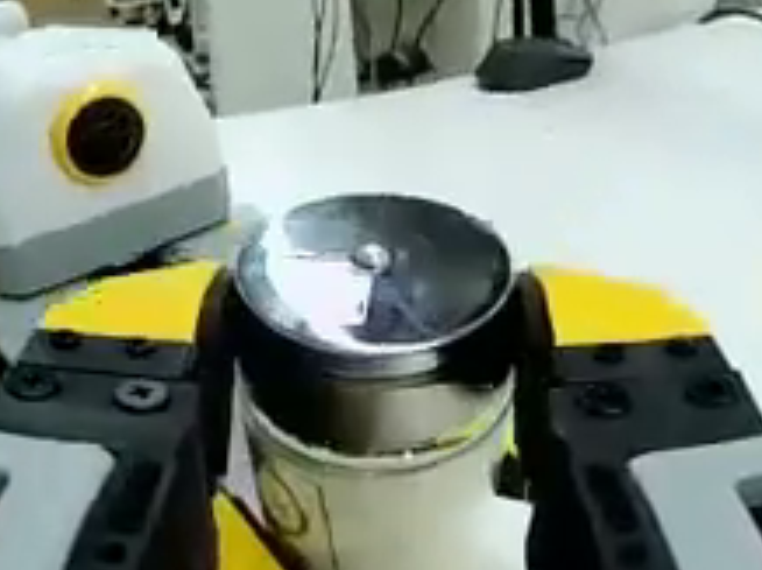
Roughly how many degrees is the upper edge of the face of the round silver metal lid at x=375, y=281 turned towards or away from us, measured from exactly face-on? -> Away by 47 deg
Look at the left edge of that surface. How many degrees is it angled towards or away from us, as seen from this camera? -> 0 deg
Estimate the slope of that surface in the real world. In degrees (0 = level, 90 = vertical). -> 13 deg
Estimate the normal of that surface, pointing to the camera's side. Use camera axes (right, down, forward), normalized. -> (0.01, -0.72, -0.69)
